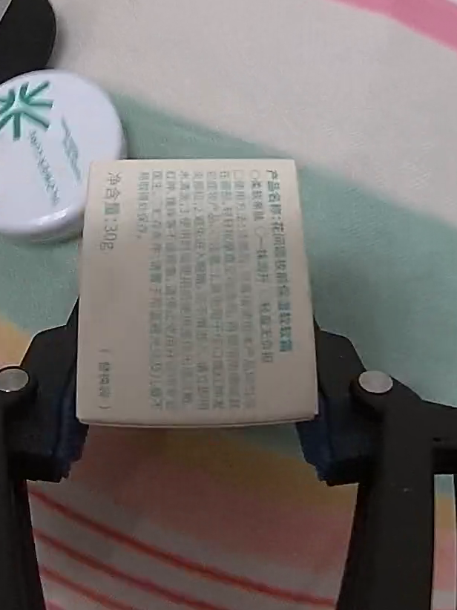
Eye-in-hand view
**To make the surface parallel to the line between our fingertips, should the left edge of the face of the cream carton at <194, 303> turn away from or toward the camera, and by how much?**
turn it away from the camera by 2°

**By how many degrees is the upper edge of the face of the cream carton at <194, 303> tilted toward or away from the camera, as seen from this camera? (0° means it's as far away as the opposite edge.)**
away from the camera by 8°

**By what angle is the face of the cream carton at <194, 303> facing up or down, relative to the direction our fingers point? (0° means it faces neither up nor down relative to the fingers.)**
up by 39°

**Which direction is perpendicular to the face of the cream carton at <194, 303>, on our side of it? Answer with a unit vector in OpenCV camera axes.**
[0.12, -0.14, -0.98]

